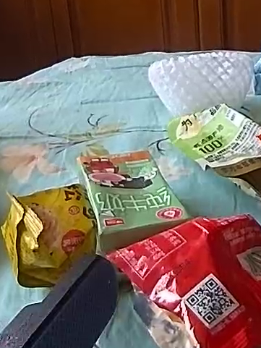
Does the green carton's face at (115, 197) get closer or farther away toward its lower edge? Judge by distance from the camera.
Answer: closer
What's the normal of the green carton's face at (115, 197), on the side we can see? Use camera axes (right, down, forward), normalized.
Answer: (0.09, -0.90, -0.43)
